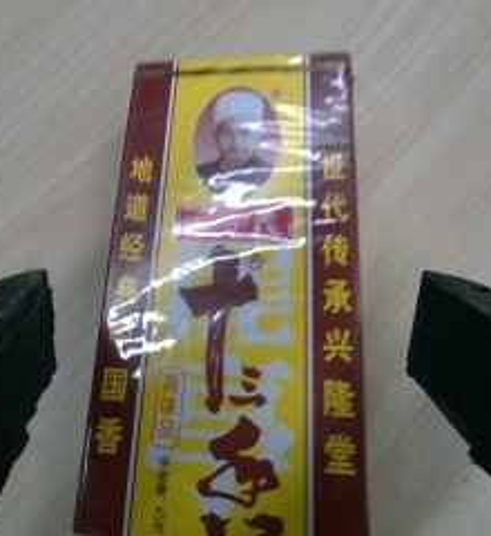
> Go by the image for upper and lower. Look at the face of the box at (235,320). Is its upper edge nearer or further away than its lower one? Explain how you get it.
Normal (right, down, forward): (-0.05, -0.30, -0.95)
Result: Further away
